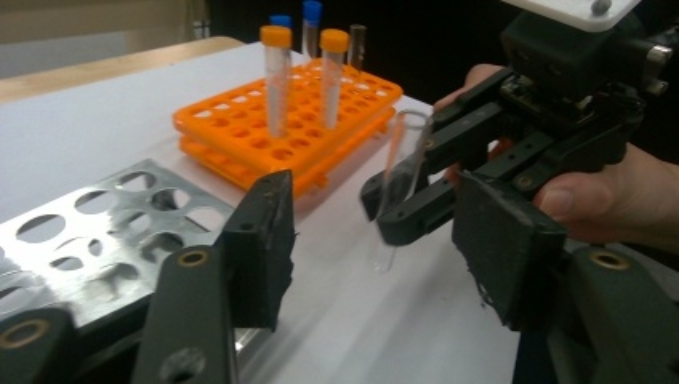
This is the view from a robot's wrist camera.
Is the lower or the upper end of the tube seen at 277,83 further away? the lower end
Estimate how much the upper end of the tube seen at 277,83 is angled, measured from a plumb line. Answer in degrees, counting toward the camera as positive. -5
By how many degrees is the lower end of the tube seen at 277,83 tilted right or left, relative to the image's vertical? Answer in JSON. {"direction": "left", "degrees": 1}
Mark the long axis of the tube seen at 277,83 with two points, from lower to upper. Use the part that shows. 276,136 and 277,26
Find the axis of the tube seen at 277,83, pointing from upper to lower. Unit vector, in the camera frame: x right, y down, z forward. x=-0.11, y=0.82, z=0.57
